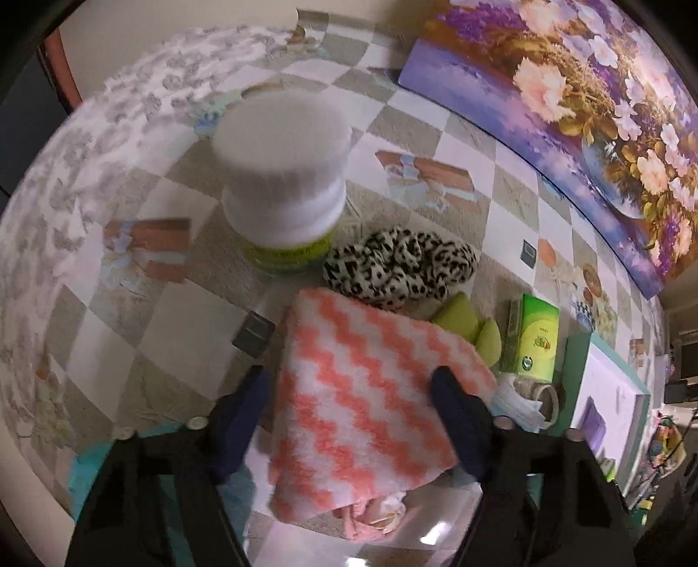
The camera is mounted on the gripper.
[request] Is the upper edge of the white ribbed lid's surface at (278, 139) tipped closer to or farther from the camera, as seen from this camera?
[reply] farther from the camera
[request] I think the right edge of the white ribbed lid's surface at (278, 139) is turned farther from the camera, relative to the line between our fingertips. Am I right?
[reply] yes
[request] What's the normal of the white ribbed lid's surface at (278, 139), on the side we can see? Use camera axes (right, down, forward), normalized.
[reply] x=0.17, y=-0.25, z=-0.95
